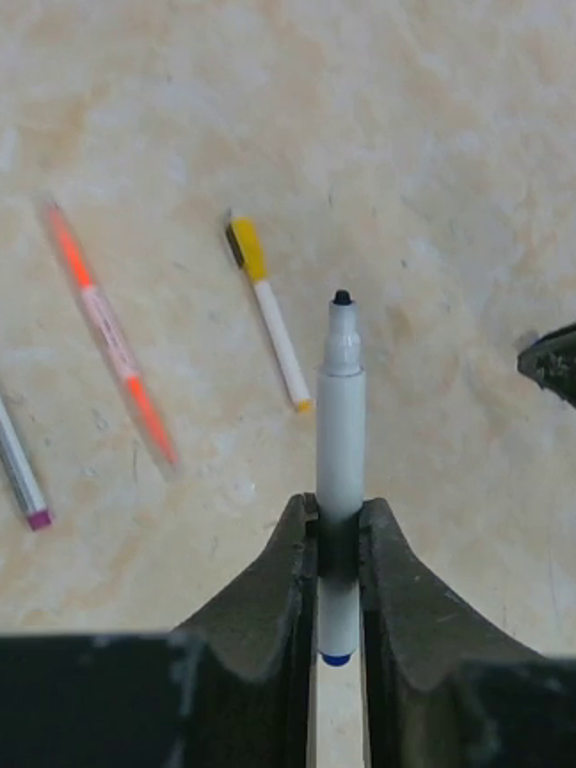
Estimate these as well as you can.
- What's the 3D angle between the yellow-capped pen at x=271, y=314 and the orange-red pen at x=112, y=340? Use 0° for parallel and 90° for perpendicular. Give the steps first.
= Ends: upper x=234, y=212; lower x=306, y=411
Axis, lower to upper (right, down, forward): x=-0.34, y=-0.94, z=0.11
Other ends: upper x=47, y=203; lower x=173, y=465
Other axis, lower to upper: x=-0.44, y=-0.89, z=0.10
Result: 6 degrees.
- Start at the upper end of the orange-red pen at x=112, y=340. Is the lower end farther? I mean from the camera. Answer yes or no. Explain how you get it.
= Ends: lower x=173, y=465; upper x=47, y=203
Axis, upper to lower (right, down, forward): x=0.44, y=0.89, z=-0.10
Result: No.
